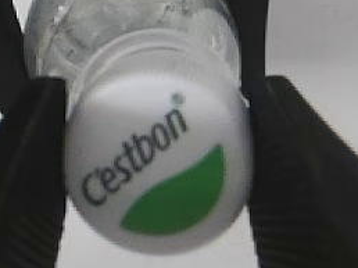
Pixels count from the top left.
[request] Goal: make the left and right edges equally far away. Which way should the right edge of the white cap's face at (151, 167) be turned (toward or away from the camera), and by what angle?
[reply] Turn it 9 deg away from the camera
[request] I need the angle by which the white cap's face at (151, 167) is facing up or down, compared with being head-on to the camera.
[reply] 25 deg down
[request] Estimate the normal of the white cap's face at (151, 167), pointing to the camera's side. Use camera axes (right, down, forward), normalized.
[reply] [-0.11, 0.37, -0.92]
